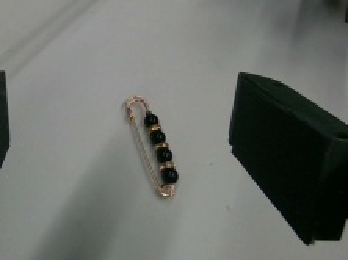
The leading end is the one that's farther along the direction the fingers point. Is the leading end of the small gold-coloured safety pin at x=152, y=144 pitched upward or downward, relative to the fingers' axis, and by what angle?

32 degrees up

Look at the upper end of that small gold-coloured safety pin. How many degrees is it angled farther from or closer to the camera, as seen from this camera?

25 degrees farther

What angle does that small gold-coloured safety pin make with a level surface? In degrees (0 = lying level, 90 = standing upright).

2 degrees

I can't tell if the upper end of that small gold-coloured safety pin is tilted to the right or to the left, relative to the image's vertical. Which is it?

Left

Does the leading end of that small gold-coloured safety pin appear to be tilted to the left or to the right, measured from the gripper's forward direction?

Left

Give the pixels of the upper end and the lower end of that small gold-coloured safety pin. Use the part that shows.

x=133, y=95 and x=172, y=196

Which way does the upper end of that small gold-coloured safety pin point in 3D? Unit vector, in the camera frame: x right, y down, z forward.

x=-0.36, y=-0.83, z=0.43

